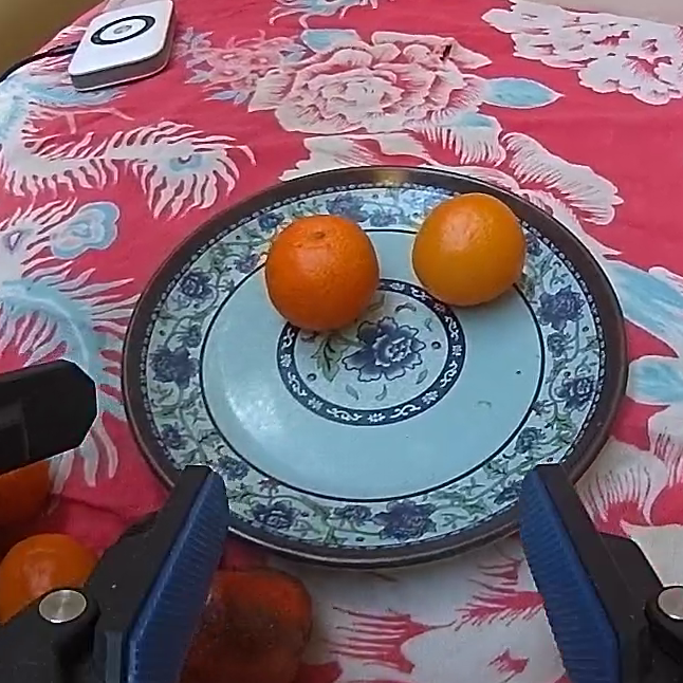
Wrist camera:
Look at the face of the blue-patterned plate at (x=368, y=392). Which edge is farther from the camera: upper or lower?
Upper.
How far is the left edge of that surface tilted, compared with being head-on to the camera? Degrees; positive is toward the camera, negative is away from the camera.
-5
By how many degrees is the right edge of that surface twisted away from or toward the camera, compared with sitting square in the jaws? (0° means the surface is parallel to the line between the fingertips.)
4° toward.
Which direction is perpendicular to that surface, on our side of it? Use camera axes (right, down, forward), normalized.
[-0.10, -0.62, -0.77]
